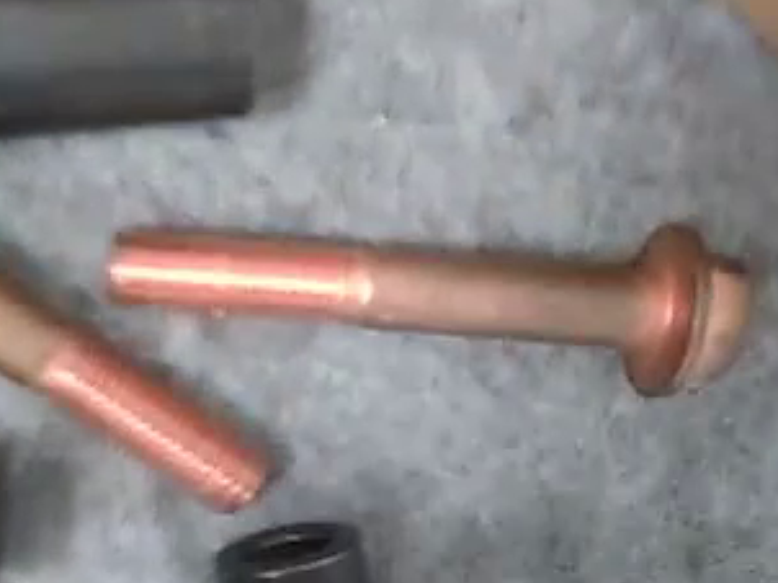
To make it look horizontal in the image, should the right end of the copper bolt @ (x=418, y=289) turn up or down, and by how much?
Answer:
Turn it 5 degrees up.
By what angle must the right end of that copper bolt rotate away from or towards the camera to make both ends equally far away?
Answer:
Turn it 16 degrees towards the camera.
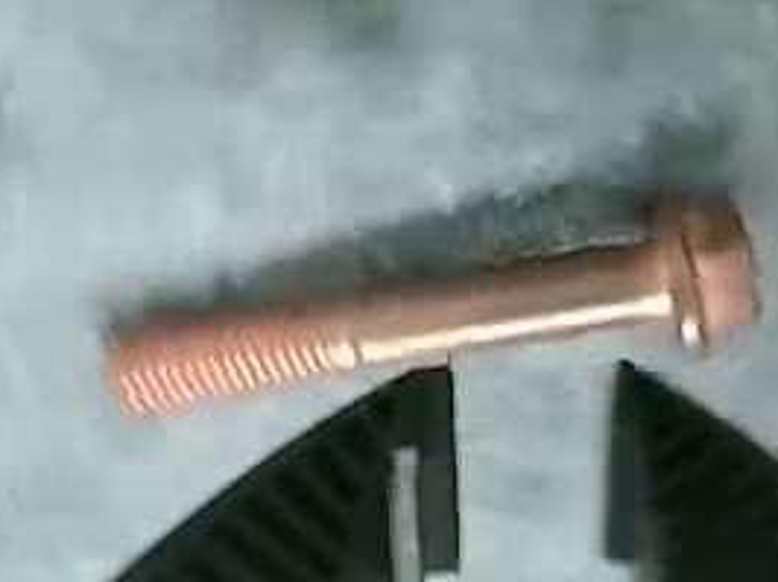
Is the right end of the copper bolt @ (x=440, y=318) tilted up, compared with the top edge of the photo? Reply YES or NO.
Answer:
YES
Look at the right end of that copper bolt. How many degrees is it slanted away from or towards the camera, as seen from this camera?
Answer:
6 degrees towards the camera.
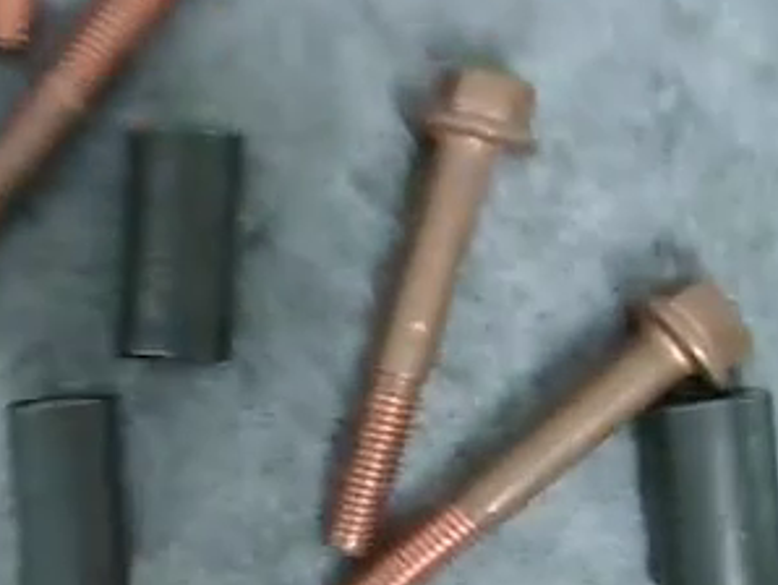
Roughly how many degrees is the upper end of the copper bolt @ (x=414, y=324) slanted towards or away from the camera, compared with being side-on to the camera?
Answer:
0 degrees.
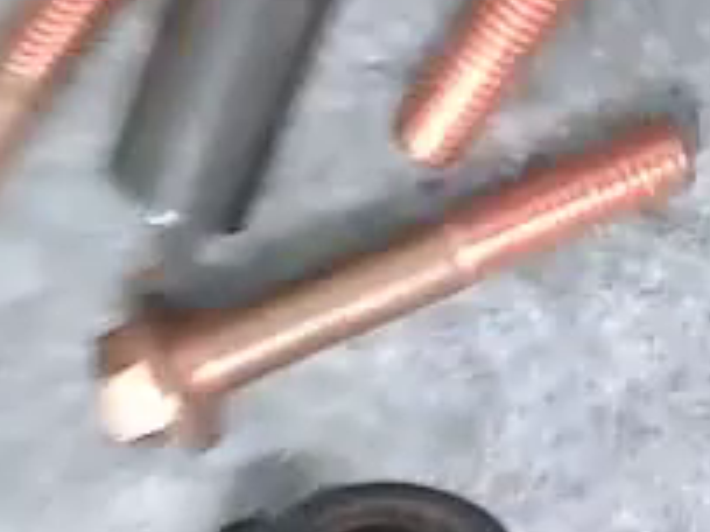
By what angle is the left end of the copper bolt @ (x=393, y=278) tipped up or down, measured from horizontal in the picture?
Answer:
23 degrees down.
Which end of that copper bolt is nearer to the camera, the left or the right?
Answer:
The right end.
